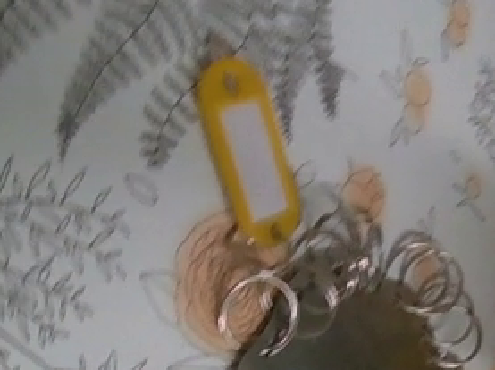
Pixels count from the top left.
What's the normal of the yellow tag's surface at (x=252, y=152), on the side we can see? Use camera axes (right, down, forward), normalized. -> [0.59, -0.10, -0.80]
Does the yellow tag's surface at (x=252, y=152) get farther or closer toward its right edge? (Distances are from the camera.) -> Farther
